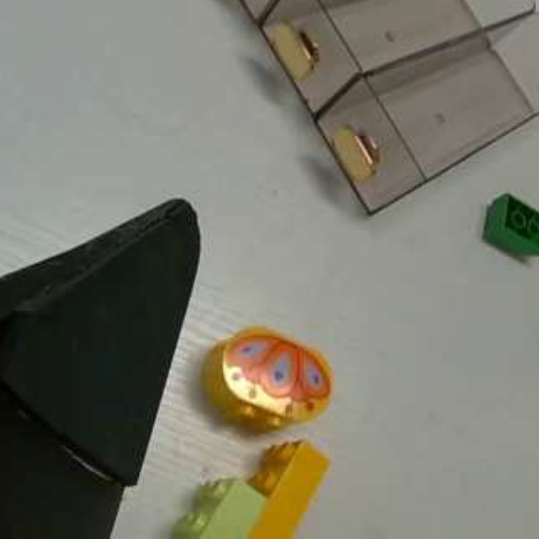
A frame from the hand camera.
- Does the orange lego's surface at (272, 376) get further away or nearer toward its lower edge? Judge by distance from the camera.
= nearer
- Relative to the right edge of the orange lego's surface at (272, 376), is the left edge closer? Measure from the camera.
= yes
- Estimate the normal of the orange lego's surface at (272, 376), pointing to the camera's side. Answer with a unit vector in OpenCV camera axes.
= (0.40, -0.28, -0.88)
